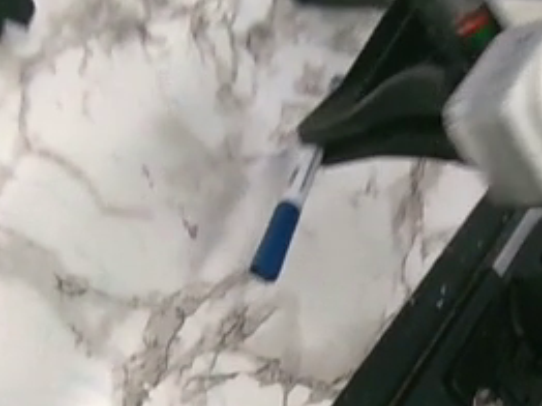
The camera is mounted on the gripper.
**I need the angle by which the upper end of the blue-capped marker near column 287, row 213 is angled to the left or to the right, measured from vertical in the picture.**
Right by 22 deg

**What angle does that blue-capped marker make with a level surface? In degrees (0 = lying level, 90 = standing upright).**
3 deg

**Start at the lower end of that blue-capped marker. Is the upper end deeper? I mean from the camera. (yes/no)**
Yes

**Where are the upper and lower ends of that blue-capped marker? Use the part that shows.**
column 315, row 146 and column 261, row 278

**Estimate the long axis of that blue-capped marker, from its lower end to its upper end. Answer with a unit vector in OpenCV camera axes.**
x=0.30, y=-0.66, z=0.68

